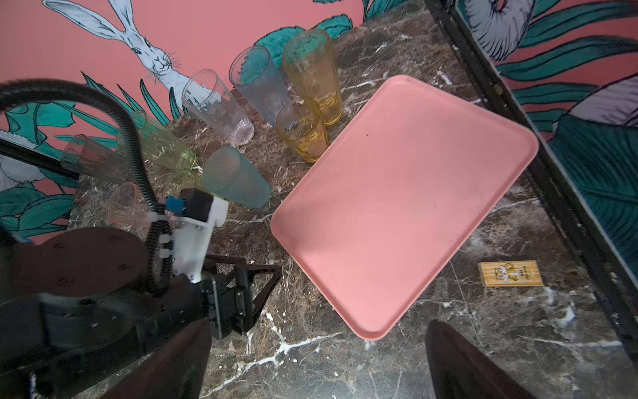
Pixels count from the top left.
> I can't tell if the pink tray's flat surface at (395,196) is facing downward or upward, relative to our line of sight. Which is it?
Upward.
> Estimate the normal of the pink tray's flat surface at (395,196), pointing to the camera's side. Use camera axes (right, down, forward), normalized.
[-0.32, -0.34, -0.89]
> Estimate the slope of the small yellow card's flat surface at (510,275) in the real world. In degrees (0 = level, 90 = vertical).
1°.
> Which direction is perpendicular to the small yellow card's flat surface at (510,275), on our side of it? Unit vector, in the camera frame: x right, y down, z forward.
[-0.33, -0.34, -0.88]
